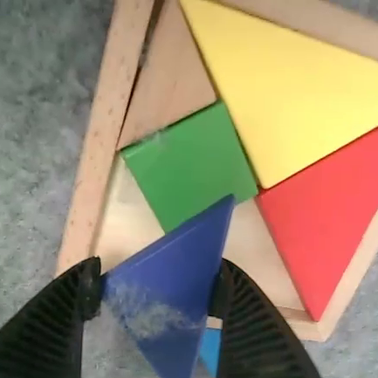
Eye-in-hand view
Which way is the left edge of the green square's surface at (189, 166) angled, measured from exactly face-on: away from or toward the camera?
toward the camera
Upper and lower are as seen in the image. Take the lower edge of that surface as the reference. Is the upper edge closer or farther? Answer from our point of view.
closer
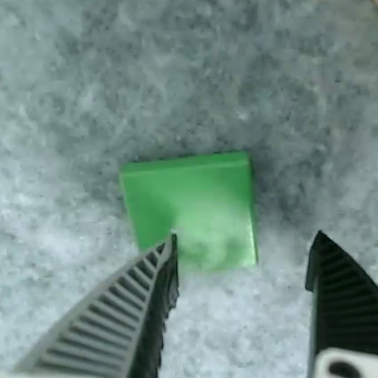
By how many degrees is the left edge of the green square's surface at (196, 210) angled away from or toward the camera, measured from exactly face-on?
away from the camera by 3°
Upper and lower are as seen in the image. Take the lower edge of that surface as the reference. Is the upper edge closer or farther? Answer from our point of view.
closer
